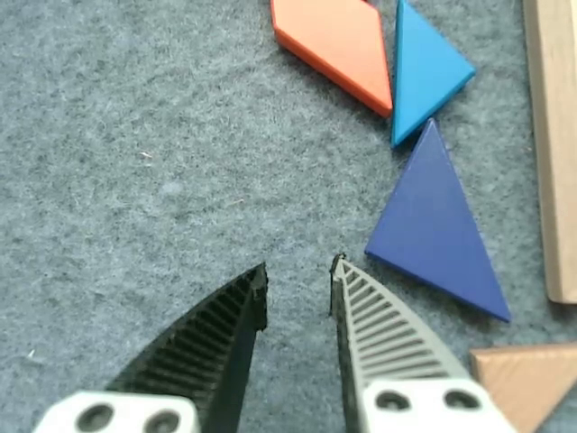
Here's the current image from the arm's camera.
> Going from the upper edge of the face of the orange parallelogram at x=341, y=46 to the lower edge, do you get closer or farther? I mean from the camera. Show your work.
Normal (right, down, forward): x=-0.12, y=-0.08, z=-0.99
Result: closer
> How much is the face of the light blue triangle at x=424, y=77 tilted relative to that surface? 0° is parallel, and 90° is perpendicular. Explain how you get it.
Normal (right, down, forward): x=-0.13, y=-0.08, z=-0.99
Other normal: x=-0.12, y=-0.08, z=-0.99
Result: 1°
